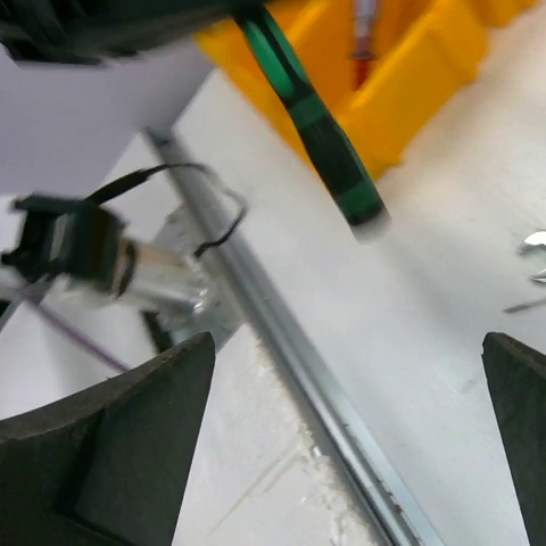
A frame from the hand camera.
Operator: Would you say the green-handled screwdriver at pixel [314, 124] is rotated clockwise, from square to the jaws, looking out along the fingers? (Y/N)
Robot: N
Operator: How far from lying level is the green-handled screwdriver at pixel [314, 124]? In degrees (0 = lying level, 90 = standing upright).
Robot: 53 deg
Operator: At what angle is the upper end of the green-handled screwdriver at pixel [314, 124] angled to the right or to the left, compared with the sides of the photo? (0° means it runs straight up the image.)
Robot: 30 deg left
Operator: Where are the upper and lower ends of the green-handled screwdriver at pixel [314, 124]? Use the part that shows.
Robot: [245, 6] and [373, 225]
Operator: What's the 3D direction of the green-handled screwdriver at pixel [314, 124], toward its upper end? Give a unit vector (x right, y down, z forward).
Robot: x=-0.56, y=-0.77, z=-0.32
